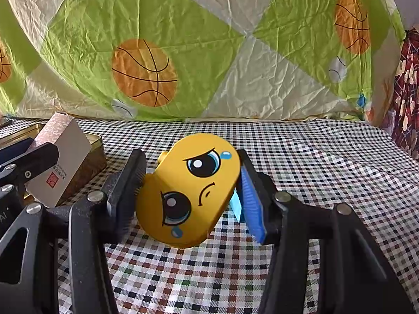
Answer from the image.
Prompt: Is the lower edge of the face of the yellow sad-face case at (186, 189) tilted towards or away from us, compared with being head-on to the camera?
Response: towards us

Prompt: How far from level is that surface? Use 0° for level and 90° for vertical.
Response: 34 deg

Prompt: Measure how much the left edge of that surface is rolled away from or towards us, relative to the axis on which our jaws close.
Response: 5 deg away from us

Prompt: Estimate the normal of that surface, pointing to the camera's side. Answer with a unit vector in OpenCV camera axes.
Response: [0.01, -0.44, -0.90]

